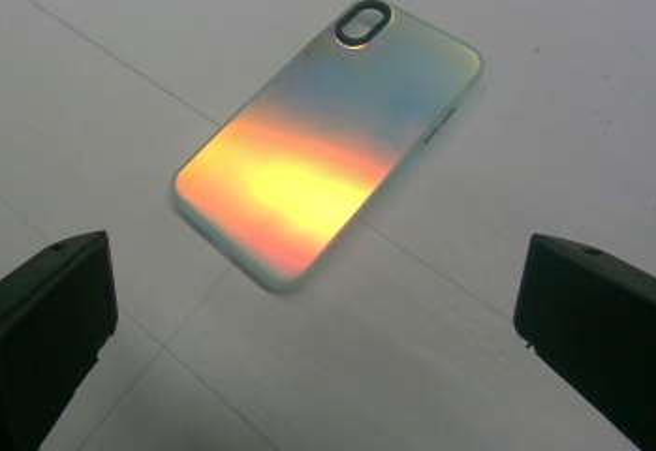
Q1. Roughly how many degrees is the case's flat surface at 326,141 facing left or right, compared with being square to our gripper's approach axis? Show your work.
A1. Normal (right, down, forward): [0.06, -0.33, -0.94]
Fingers: [-0.12, -0.31, 0.94]
Result: 5 deg left.

